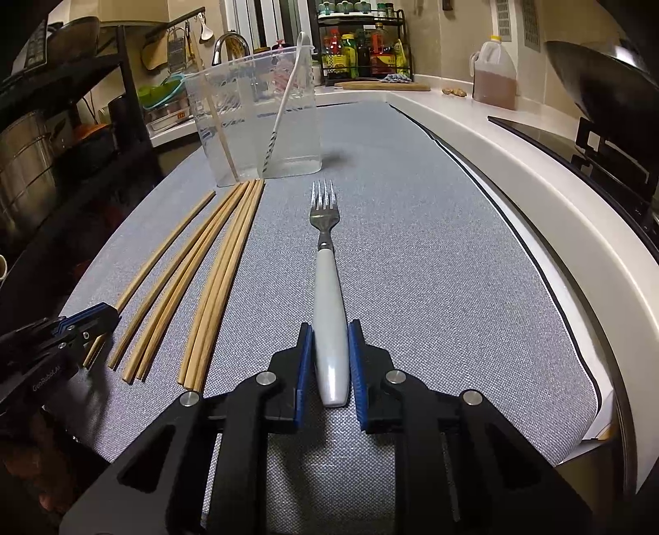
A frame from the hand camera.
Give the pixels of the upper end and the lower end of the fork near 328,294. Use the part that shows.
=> 322,181 and 334,406
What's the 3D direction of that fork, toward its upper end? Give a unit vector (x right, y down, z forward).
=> [-0.04, -0.67, 0.74]
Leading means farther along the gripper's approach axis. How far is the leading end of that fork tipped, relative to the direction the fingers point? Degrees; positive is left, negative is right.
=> 3
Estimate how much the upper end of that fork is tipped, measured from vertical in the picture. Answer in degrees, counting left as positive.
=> 3
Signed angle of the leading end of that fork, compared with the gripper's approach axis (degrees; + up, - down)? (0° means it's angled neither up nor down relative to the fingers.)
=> 28
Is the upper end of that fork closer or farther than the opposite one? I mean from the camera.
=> Farther.
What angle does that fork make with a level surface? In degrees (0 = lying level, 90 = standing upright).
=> 2 degrees.
